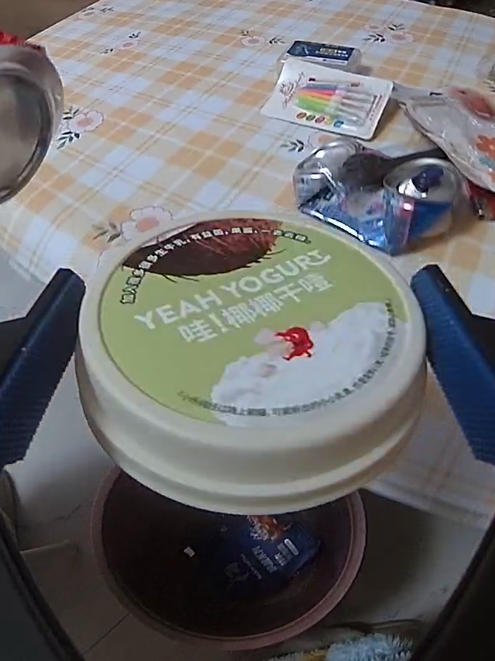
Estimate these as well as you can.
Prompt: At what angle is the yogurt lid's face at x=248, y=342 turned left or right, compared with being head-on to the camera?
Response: Right by 3°.

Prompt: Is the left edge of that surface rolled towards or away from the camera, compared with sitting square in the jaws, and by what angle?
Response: Towards by 3°.

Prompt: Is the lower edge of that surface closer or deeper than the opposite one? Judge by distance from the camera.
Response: Closer.

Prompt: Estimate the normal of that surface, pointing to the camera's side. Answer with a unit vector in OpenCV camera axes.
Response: [0.04, -0.64, -0.77]

